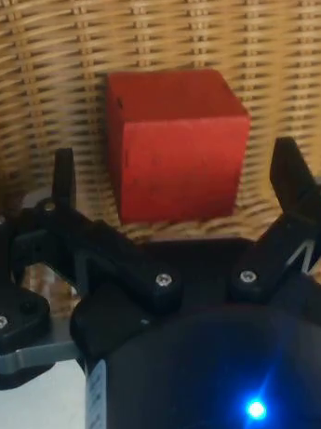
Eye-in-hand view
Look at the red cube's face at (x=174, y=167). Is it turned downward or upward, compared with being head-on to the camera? Down
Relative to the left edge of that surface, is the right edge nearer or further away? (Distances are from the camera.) Further away
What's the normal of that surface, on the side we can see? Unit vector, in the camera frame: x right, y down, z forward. x=0.19, y=0.59, z=-0.79
